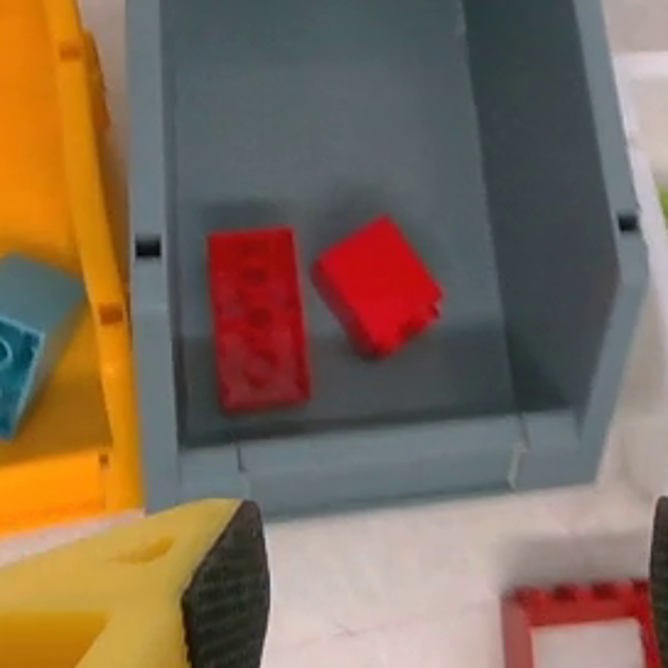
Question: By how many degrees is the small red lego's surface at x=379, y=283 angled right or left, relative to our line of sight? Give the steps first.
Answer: Normal (right, down, forward): (0.13, -0.17, -0.98)
Result: 10° right

